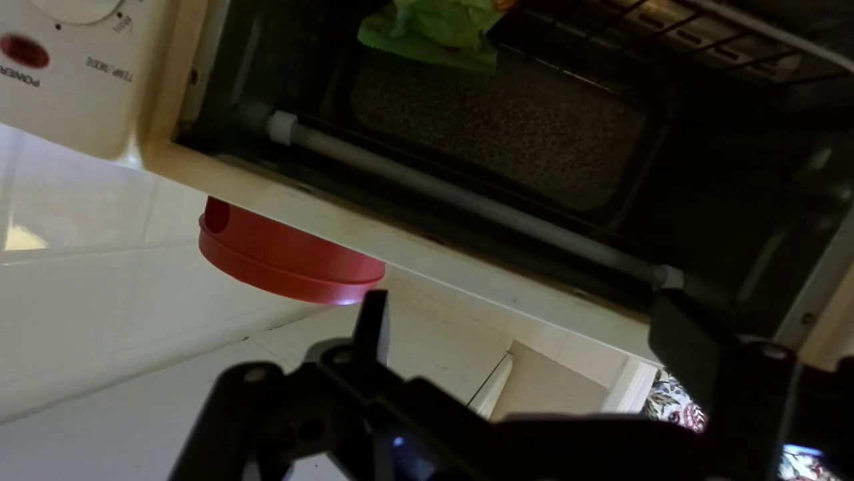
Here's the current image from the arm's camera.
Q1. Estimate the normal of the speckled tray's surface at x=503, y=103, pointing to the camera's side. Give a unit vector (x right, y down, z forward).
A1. [-0.02, 0.22, -0.98]

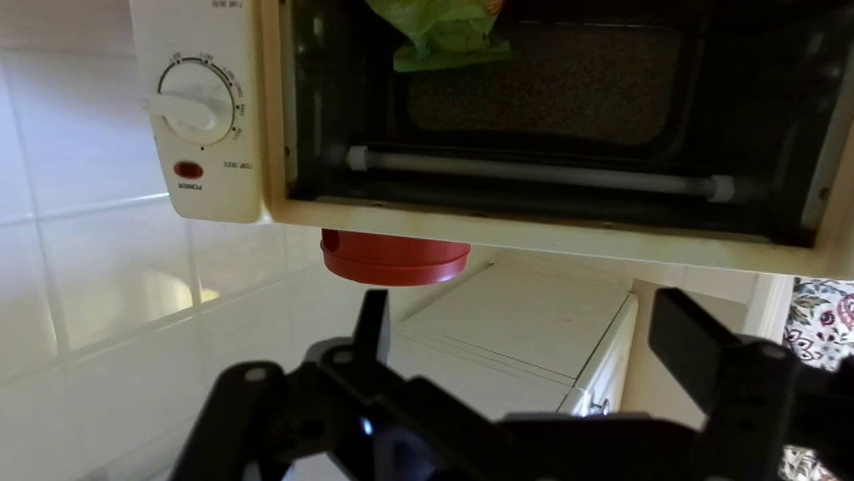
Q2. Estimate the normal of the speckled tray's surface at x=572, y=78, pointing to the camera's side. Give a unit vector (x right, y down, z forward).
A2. [-0.20, 0.27, -0.94]

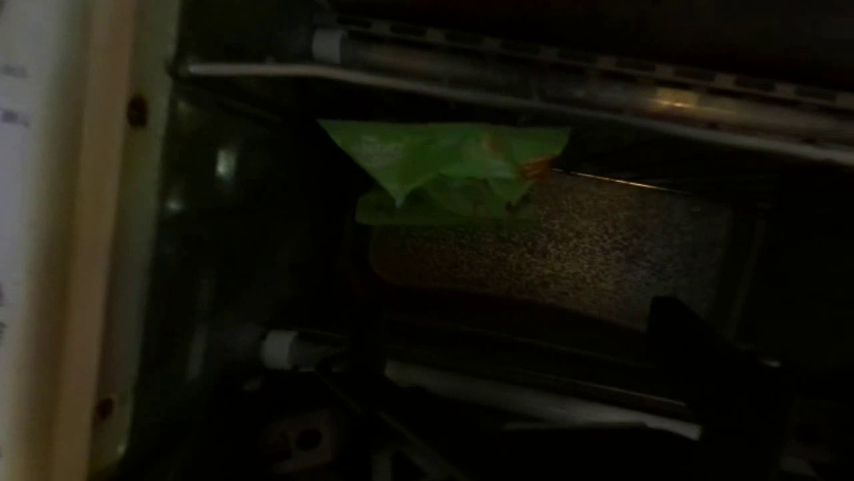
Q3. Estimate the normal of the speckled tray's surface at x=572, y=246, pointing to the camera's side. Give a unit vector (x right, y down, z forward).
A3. [-0.03, 0.10, -0.99]

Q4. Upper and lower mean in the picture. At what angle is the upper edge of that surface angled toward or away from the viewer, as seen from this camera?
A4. 7 degrees toward

